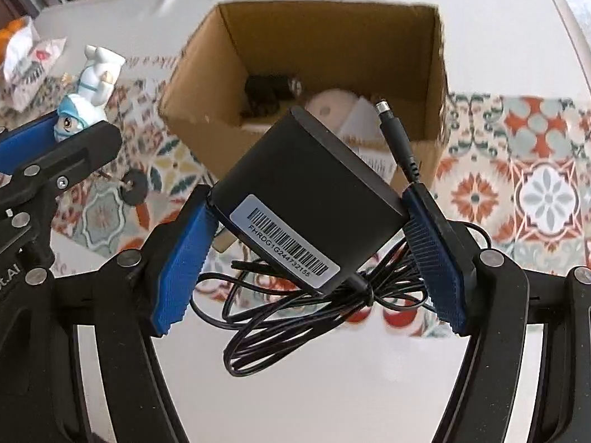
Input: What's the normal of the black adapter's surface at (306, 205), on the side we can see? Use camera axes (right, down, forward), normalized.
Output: [-0.07, 0.37, -0.93]
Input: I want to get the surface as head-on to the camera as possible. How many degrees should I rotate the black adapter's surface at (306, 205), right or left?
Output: turn it 2° right
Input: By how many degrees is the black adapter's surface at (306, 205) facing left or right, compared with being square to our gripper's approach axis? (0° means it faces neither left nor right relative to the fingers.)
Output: 2° left
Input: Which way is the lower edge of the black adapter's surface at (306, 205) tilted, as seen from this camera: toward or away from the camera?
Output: away
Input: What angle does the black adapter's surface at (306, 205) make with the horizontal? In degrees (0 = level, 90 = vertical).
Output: 40°
